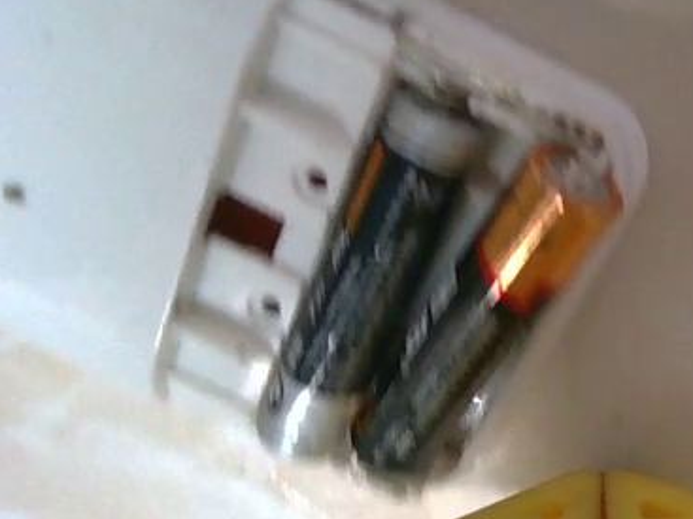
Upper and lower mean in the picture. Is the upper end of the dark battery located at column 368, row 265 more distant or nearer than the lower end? Nearer
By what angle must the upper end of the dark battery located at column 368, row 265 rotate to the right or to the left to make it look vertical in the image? Turn it 25° left
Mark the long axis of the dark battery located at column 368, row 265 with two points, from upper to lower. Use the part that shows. column 448, row 90 and column 283, row 453
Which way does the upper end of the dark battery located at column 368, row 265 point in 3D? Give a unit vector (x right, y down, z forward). (0.33, -0.79, -0.51)
